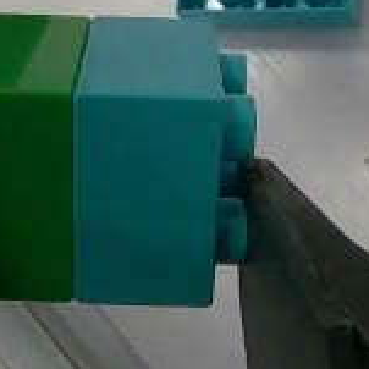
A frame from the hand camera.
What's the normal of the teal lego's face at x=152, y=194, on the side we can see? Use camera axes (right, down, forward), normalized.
x=-0.03, y=0.42, z=-0.91
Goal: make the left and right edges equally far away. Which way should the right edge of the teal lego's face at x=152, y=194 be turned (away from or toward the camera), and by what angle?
Turn it 4° away from the camera
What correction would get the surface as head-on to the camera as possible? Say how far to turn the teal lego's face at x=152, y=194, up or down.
Turn it 25° up
